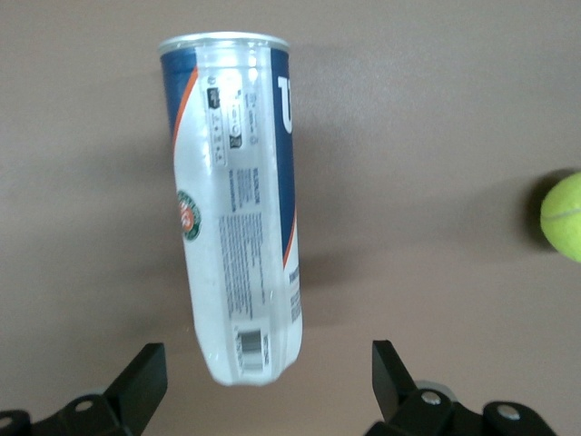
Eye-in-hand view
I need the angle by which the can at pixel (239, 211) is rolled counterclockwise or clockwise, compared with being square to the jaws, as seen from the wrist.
0 degrees
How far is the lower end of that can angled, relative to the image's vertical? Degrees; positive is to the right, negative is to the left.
2
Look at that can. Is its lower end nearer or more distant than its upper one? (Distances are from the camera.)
more distant
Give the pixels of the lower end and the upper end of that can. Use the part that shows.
(247, 386) and (232, 32)
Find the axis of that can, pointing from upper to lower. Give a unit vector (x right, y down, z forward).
(0.00, 0.97, 0.25)
